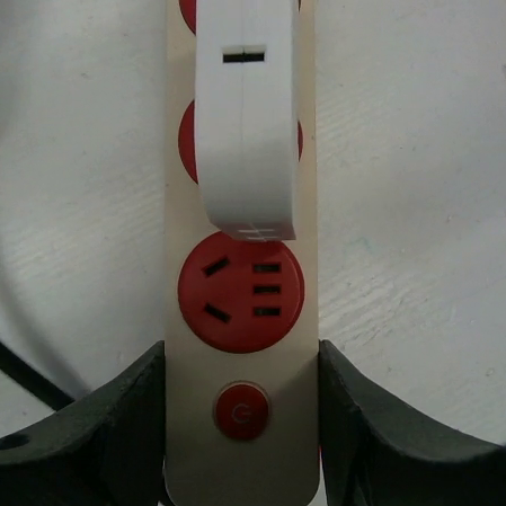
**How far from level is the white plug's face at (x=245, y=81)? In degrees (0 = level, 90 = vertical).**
12°

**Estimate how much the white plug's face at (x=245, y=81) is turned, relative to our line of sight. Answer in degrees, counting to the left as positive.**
3

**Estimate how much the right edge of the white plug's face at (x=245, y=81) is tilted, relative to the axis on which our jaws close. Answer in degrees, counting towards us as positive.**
0

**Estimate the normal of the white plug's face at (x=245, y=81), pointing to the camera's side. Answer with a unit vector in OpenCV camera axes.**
x=-0.03, y=-0.06, z=-1.00

